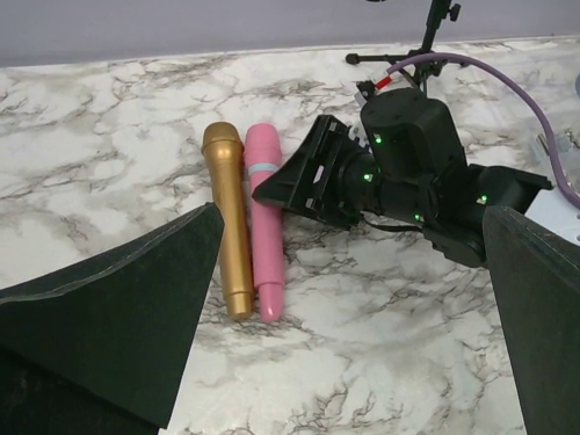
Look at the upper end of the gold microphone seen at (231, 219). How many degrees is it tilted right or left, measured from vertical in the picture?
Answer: Left by 7 degrees
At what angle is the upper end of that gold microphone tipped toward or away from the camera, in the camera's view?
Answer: Away by 26 degrees
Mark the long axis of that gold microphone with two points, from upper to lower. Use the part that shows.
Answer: (219, 122) and (244, 319)
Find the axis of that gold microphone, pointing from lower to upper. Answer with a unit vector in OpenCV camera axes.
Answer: [-0.18, -0.90, 0.40]
